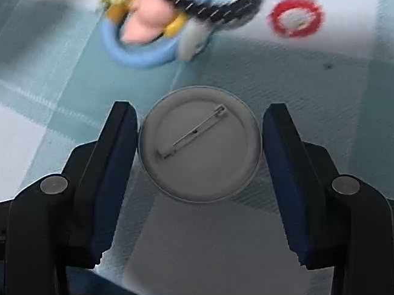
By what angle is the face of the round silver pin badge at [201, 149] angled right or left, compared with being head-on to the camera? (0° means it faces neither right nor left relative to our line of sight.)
8° left

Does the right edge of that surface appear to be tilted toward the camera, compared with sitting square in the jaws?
yes

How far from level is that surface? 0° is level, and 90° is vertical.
12°

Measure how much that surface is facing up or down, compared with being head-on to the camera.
2° up

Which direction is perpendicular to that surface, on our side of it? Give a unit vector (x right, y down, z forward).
x=-0.16, y=-0.03, z=-0.99

